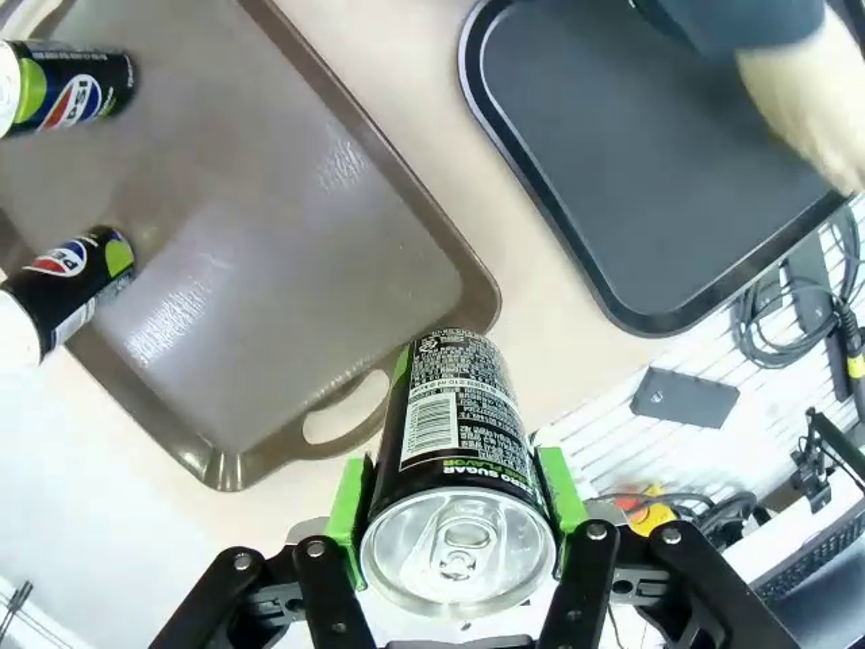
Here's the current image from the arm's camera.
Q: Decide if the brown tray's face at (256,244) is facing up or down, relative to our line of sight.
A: down
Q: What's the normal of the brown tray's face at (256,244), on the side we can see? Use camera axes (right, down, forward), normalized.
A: (0.03, 0.44, -0.90)
